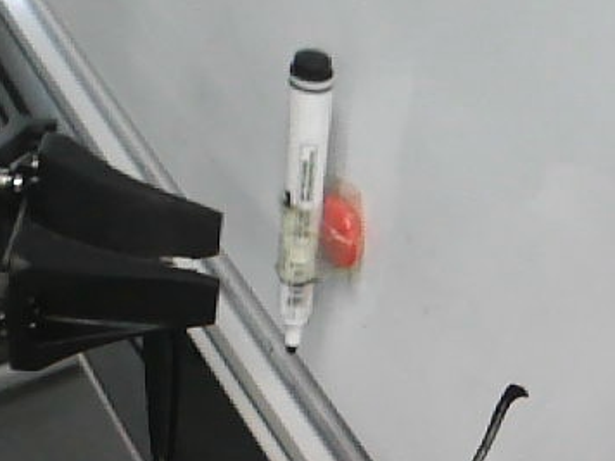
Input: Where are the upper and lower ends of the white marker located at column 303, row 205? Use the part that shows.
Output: column 315, row 49 and column 290, row 351
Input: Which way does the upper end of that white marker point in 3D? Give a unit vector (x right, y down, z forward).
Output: (0.08, -0.81, -0.58)
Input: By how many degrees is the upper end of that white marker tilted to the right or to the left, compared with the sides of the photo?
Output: Right by 5 deg
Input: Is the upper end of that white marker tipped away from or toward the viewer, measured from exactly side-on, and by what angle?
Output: Toward by 35 deg
